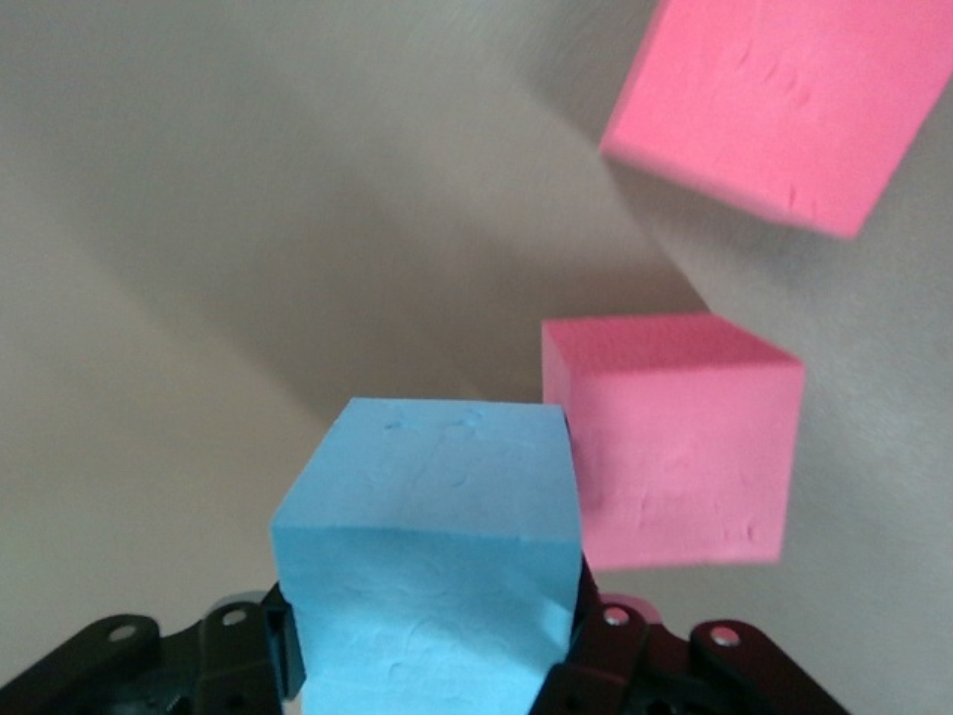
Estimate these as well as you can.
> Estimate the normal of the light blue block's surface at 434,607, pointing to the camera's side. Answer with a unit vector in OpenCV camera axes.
[-0.09, 0.33, -0.94]
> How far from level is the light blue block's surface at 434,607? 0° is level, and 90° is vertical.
4 degrees
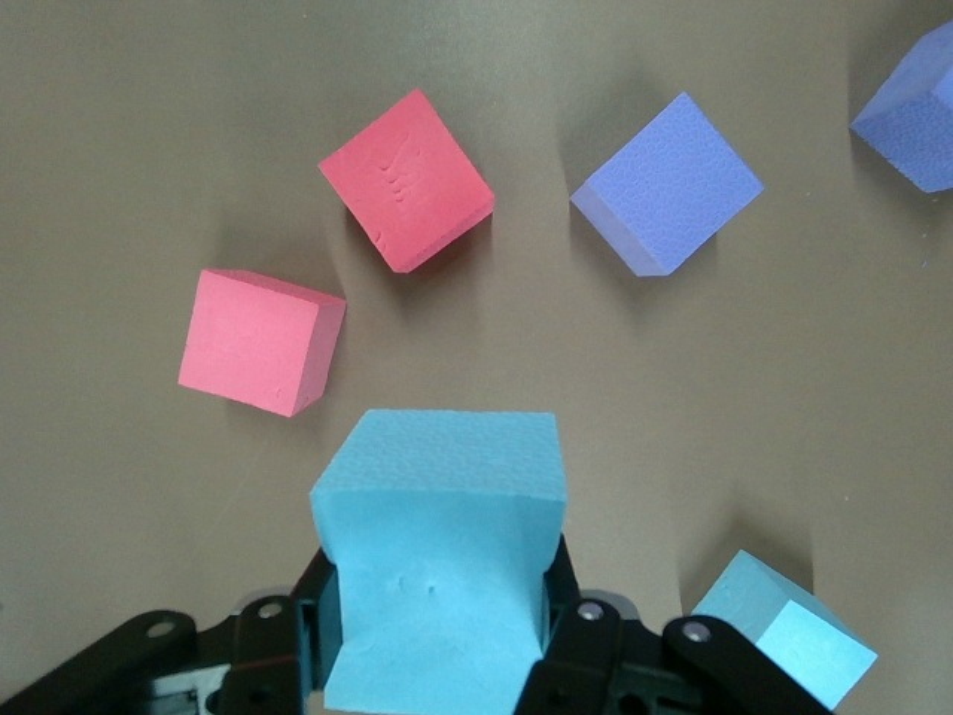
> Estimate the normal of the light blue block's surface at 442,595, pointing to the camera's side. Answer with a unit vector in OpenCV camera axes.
[-0.05, 0.15, -0.99]
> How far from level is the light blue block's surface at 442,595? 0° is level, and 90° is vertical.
2 degrees
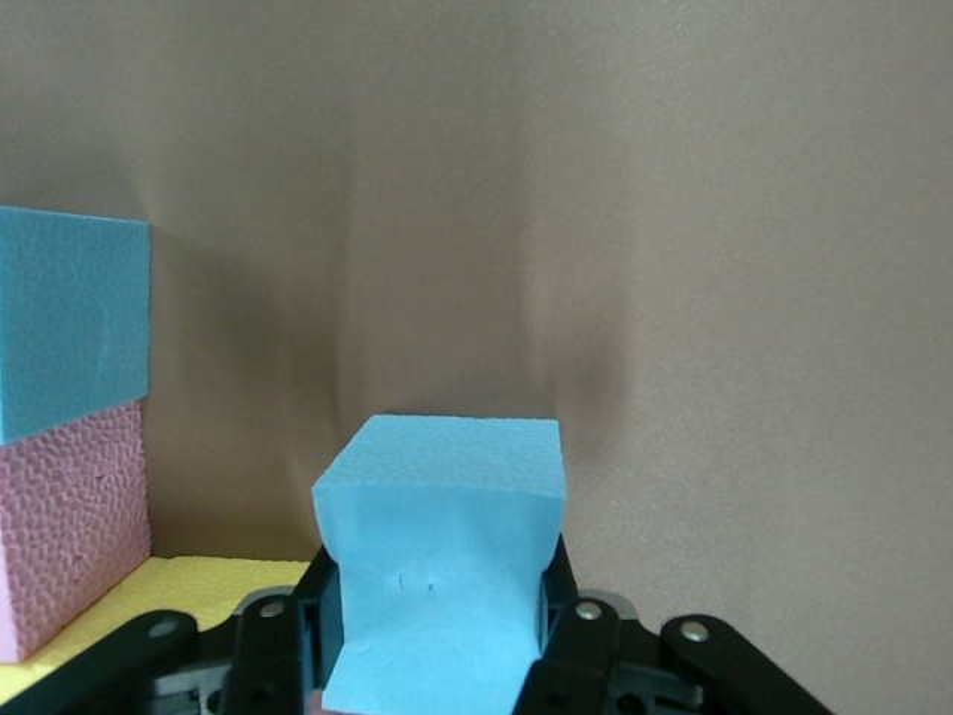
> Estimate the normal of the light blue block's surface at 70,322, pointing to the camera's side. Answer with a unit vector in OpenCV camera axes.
[1.00, 0.09, -0.03]
